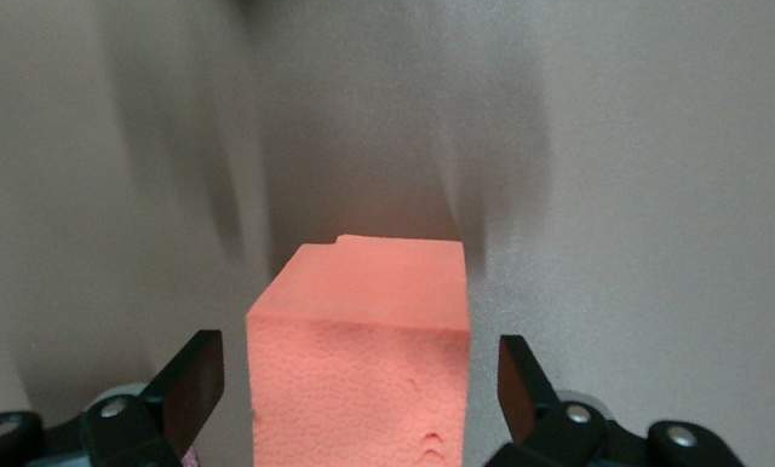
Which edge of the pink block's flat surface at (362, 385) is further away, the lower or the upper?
lower
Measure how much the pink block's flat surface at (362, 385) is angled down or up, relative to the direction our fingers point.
down by 8 deg
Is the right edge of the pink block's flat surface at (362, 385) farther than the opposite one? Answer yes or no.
no
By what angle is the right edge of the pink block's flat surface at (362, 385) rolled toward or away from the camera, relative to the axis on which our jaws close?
toward by 5 deg
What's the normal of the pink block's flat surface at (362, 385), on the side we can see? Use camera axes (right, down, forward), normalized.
[-0.09, 0.33, -0.94]
